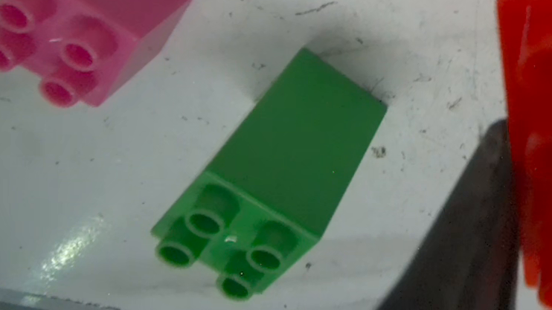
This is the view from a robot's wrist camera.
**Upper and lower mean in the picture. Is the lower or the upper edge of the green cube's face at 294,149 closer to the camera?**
Lower.

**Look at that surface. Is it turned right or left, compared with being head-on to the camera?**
Right.

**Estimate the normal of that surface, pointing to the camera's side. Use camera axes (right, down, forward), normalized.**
(0.35, -0.38, -0.86)

